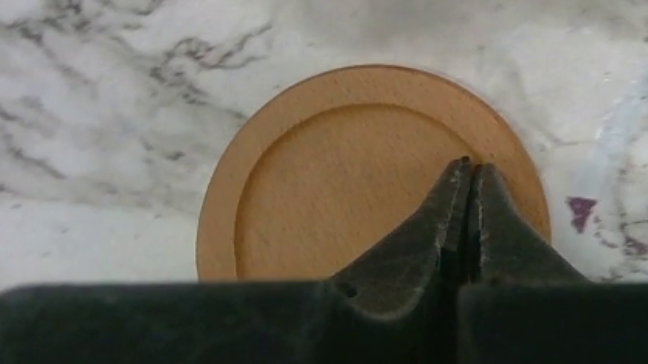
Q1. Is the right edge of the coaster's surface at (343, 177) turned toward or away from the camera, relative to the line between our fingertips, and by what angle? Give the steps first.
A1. Normal (right, down, forward): (-0.31, 0.11, -0.94)
Line between the fingertips: (0.96, 0.00, -0.29)
Result: toward the camera by 1°

